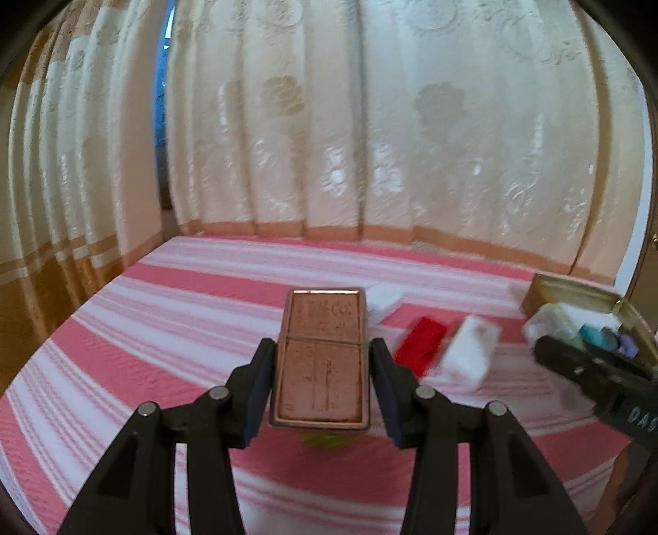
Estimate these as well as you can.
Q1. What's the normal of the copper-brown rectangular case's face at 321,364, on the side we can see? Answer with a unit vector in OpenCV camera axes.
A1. x=-0.03, y=-0.70, z=-0.72

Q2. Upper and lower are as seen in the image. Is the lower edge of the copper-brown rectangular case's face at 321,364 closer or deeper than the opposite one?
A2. Closer.

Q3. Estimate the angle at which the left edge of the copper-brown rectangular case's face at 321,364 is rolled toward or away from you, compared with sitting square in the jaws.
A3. 4° away.

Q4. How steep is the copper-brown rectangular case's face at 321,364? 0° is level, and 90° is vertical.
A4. 19°.

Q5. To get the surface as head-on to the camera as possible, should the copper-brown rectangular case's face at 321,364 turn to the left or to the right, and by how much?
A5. Turn it 3° right.

